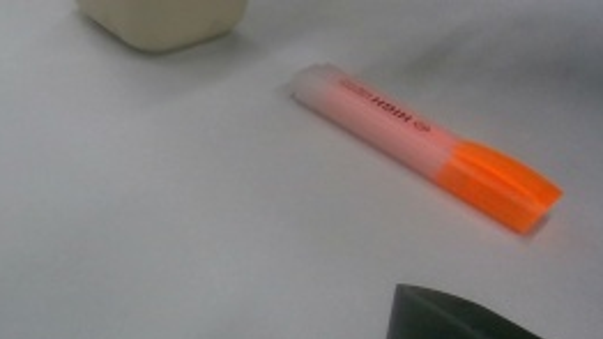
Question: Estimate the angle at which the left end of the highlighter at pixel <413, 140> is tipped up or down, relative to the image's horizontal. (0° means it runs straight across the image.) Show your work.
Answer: Ends: left <299, 72>; right <546, 218>
Result: 31° up

